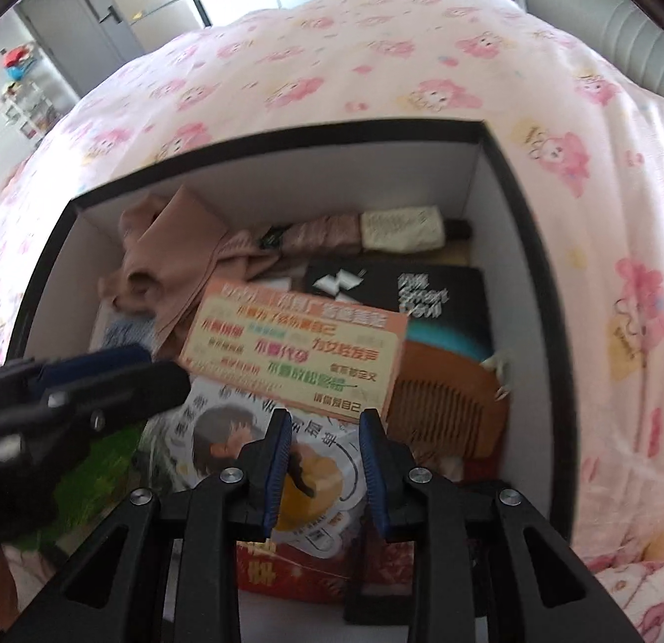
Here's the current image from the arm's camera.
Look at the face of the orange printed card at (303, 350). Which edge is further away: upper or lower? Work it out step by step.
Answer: Normal (right, down, forward): [-0.21, -0.37, -0.90]
Result: The upper edge
